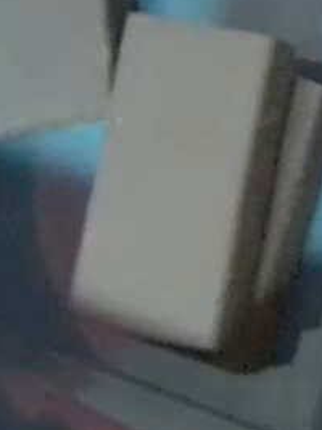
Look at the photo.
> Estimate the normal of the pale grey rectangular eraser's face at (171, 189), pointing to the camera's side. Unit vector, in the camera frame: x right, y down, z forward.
[-0.50, -0.04, -0.86]
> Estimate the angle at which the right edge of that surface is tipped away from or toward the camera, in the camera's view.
toward by 30°
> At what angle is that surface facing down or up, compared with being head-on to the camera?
up by 4°
